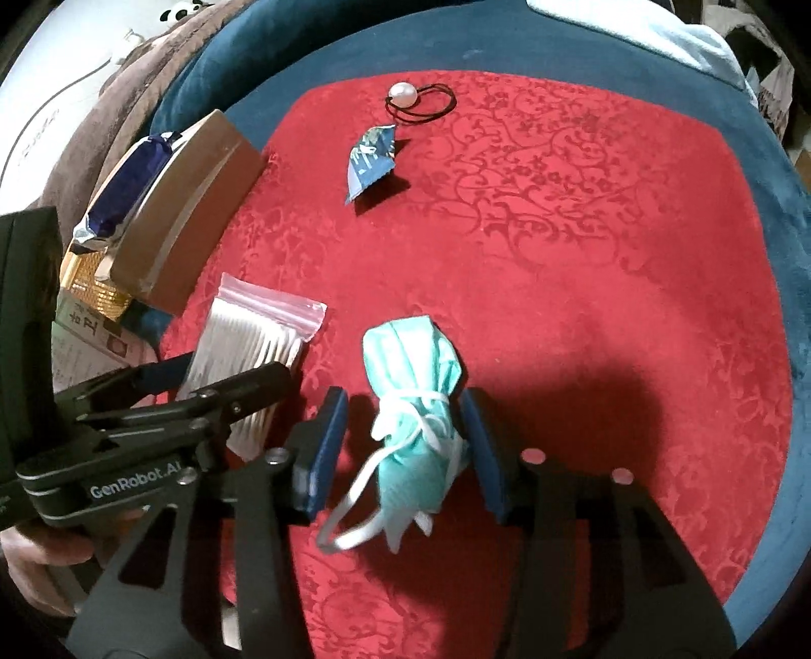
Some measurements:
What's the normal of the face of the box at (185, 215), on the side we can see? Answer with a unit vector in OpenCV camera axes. x=0.89, y=0.16, z=-0.43
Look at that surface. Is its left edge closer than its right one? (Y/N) Y
